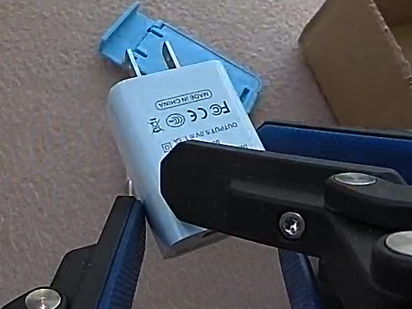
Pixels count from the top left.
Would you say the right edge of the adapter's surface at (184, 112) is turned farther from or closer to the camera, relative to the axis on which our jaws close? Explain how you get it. Normal (right, down, forward): (0.22, -0.30, -0.93)
Line between the fingertips: (1.00, 0.01, 0.00)
Result: Farther
